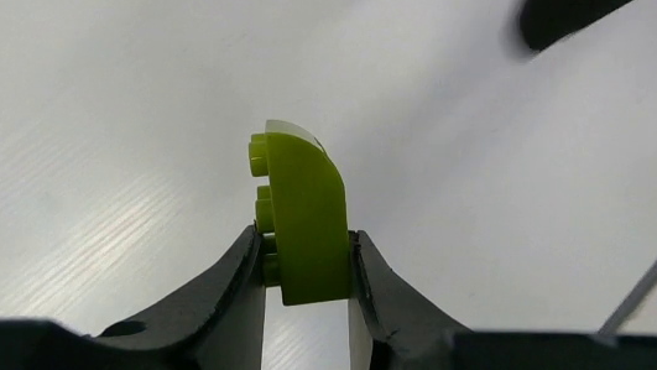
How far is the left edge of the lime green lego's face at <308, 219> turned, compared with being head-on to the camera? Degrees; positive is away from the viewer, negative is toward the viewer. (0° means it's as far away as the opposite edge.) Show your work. Normal (right, down, forward): x=0.11, y=0.30, z=-0.95
Result: -4
